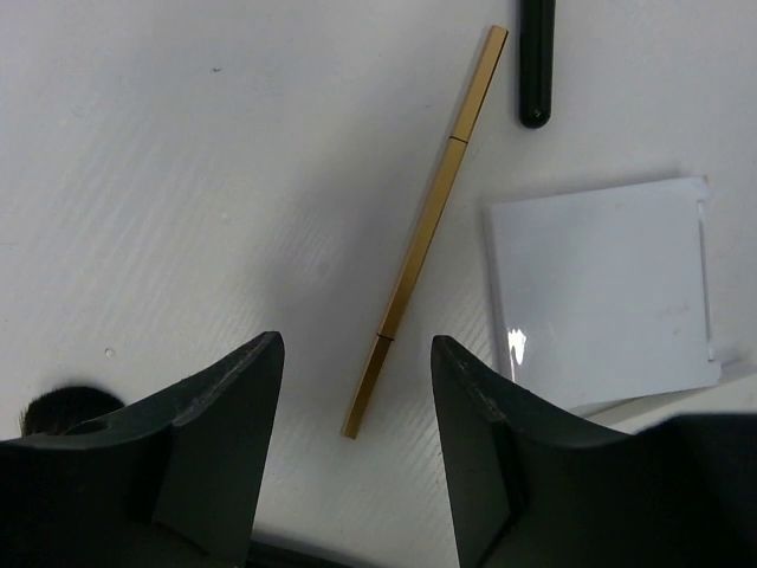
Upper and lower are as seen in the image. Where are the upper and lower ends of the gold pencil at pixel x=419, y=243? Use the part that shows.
x=500, y=27 and x=347, y=437
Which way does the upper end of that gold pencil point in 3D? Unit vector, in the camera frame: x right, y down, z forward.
x=0.34, y=-0.93, z=-0.09
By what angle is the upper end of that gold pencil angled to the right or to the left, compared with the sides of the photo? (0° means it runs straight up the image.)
right by 20 degrees
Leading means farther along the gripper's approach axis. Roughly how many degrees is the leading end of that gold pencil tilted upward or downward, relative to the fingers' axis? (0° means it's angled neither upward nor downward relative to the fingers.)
up by 46 degrees
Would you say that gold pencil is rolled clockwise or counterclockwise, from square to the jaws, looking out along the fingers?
CW
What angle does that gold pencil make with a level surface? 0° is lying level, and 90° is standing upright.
0 degrees
